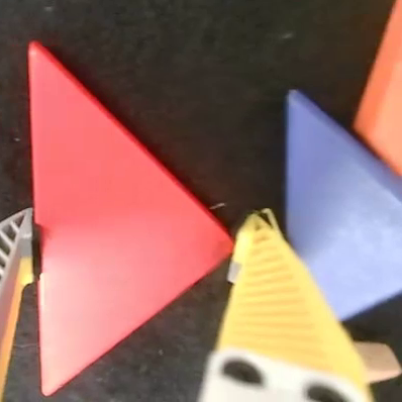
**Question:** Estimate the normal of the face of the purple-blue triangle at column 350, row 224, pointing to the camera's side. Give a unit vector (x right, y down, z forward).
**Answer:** (-0.45, 0.41, -0.79)

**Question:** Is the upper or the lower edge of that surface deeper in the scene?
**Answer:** lower

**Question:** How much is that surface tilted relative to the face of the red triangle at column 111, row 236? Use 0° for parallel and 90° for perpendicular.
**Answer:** 38°

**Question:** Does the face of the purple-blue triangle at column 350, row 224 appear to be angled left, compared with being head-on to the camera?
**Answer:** yes

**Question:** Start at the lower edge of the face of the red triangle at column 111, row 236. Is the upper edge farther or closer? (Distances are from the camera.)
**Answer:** closer

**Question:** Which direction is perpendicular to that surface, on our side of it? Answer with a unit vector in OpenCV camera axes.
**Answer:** (0.20, 0.45, -0.87)

